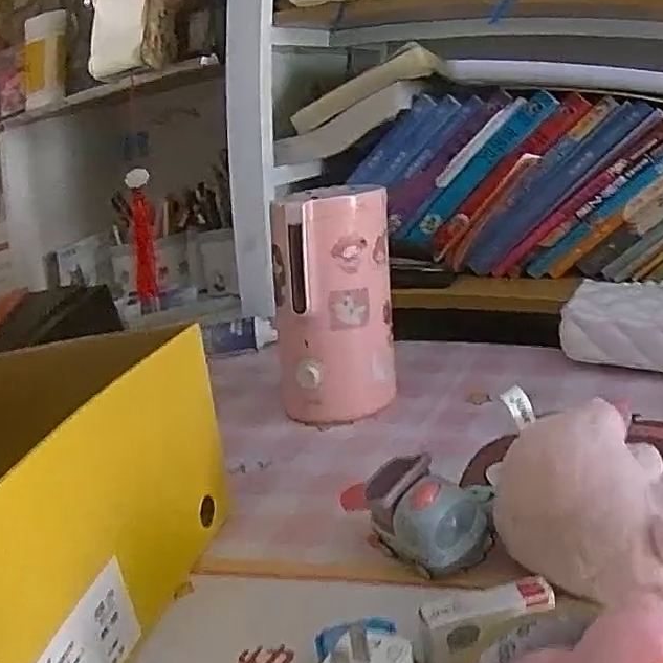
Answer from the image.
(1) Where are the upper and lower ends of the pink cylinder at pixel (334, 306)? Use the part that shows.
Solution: (334, 188) and (339, 424)
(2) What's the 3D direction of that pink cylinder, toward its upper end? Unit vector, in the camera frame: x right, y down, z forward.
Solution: x=-0.06, y=-0.96, z=-0.27
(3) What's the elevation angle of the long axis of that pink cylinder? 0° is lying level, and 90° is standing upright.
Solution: 87 degrees
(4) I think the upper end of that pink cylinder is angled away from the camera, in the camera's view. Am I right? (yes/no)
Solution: No
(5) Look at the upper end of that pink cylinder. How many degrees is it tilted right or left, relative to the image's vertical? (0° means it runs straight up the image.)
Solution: 1 degree left
